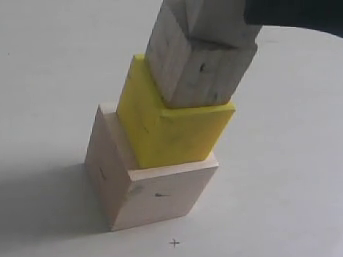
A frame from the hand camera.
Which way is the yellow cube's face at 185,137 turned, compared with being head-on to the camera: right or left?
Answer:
Right
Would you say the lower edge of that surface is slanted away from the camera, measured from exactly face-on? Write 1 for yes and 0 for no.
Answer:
1
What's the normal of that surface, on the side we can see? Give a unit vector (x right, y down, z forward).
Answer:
[0.36, 0.73, -0.58]
